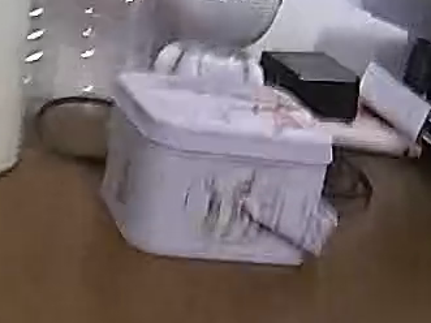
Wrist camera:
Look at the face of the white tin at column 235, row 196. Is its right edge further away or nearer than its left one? Further away
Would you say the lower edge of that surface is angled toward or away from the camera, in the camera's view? Away
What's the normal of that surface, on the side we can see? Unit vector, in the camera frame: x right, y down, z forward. x=0.33, y=0.33, z=-0.88
